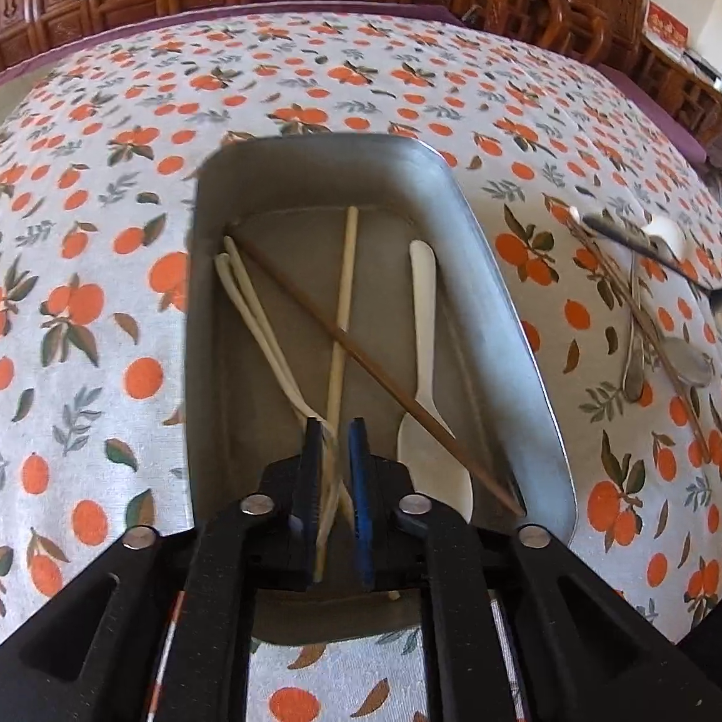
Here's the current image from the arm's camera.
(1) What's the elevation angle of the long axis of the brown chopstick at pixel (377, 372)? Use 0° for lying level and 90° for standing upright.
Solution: 4 deg
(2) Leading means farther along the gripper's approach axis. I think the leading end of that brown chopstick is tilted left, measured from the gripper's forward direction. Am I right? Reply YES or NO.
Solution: YES
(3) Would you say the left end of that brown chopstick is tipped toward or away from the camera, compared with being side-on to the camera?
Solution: Away
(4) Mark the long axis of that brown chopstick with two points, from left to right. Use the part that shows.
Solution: (229, 228) and (524, 515)
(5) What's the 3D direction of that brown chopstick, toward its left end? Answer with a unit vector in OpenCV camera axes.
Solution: x=-0.69, y=-0.67, z=0.28
